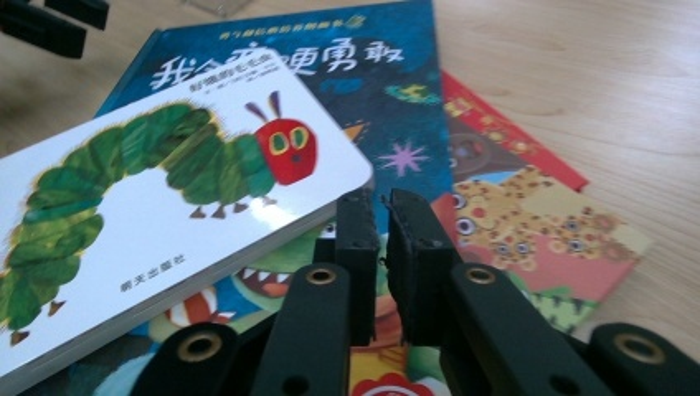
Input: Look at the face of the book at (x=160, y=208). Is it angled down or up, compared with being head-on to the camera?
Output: Up
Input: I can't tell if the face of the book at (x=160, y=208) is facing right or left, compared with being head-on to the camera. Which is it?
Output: Left
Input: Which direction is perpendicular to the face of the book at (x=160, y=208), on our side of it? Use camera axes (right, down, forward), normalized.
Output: x=-0.12, y=-0.55, z=-0.82
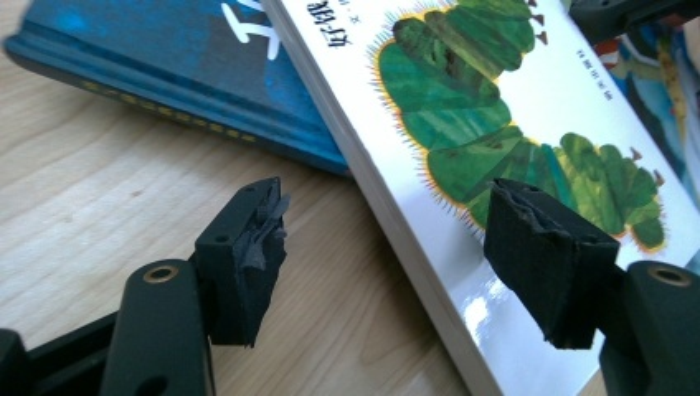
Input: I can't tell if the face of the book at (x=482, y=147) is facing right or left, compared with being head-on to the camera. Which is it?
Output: Right
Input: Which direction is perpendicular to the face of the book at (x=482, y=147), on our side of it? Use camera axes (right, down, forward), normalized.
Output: x=0.33, y=-0.24, z=-0.91
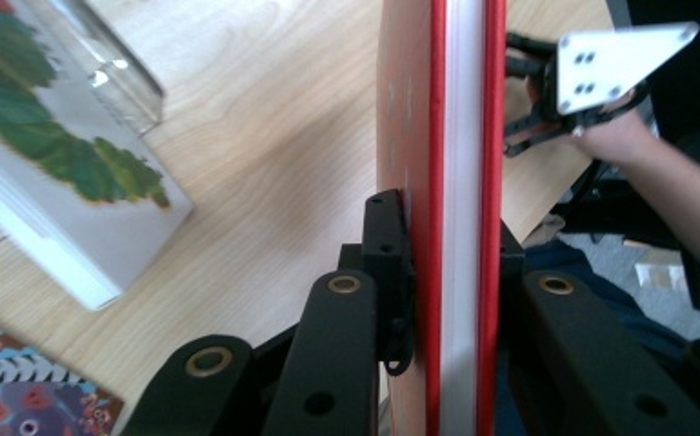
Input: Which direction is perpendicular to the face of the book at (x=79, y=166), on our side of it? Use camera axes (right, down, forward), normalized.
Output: x=0.85, y=-0.52, z=-0.07
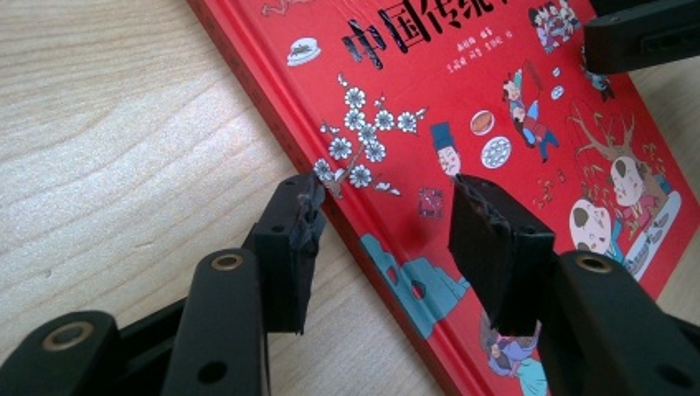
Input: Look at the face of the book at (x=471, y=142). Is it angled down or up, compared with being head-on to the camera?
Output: Up
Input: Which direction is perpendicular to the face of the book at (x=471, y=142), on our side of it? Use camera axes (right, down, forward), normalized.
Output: x=0.40, y=-0.13, z=-0.91
